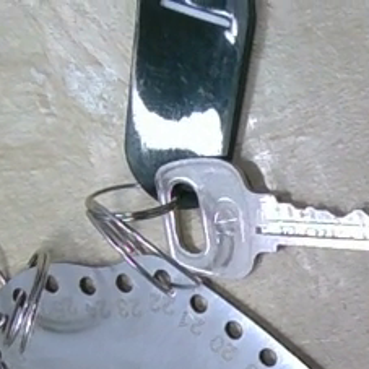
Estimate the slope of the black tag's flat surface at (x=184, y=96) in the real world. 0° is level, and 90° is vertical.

5°

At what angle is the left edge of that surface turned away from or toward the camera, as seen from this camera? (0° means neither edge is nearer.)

away by 31°

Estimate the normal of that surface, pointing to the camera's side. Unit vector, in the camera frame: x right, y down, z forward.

(-0.51, 0.15, -0.84)

